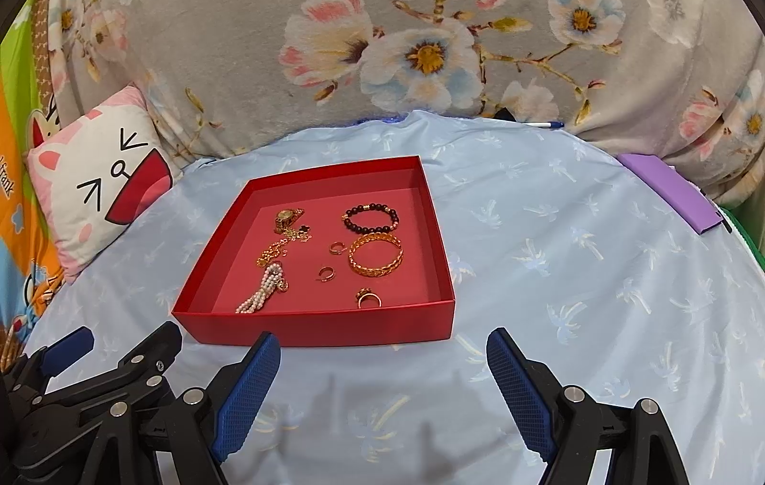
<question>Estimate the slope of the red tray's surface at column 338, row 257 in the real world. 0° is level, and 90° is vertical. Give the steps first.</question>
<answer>Normal (right, down, forward): [-0.11, -0.75, -0.66]
Up: [-0.11, -0.76, -0.64]
Result: 1 degree</answer>
